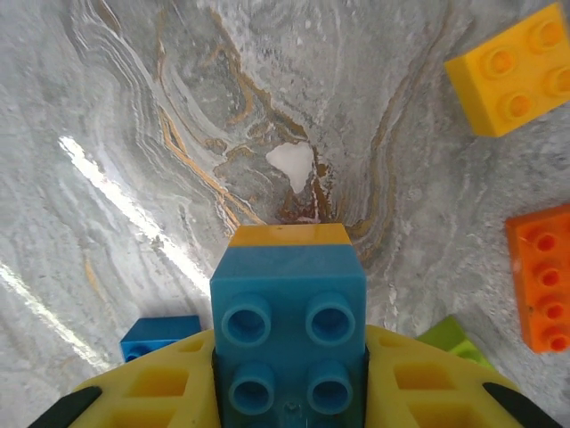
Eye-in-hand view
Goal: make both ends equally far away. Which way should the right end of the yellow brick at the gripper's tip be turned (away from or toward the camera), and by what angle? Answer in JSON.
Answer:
{"turn": "toward", "degrees": 1}
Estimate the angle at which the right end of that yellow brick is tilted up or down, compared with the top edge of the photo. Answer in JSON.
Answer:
{"direction": "up", "degrees": 2}
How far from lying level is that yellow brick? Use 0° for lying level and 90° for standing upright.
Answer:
4°.
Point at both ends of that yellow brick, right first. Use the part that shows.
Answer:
(350,233) and (229,237)
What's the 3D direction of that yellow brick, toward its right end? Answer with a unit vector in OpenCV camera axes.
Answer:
(1.00, -0.03, 0.00)
